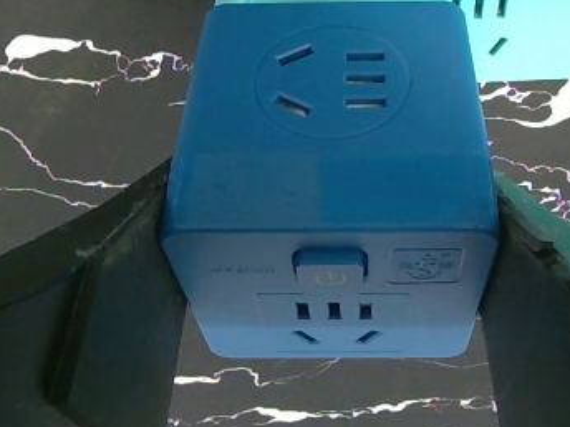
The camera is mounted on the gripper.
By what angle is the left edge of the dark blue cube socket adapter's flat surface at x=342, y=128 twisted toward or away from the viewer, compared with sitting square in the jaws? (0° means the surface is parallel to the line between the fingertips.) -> 2 deg away
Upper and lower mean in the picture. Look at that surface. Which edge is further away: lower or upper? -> Upper
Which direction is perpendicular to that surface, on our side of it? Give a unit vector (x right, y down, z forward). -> (-0.10, -0.46, -0.88)
